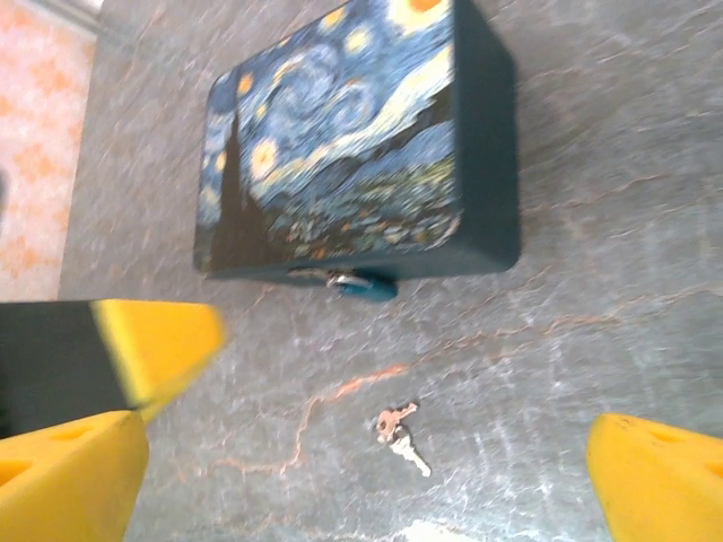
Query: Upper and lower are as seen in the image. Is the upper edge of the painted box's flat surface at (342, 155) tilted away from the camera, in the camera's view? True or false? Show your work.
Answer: Normal (right, down, forward): [-0.62, -0.13, -0.78]
Result: true
